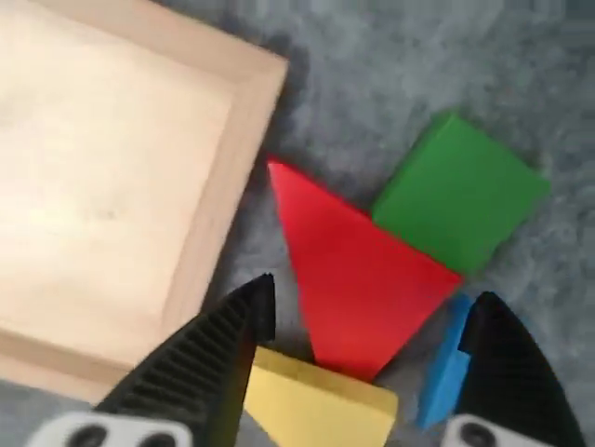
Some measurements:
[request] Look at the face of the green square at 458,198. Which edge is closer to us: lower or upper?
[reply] The upper edge
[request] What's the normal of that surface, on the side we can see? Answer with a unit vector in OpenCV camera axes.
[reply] x=0.00, y=0.41, z=-0.91
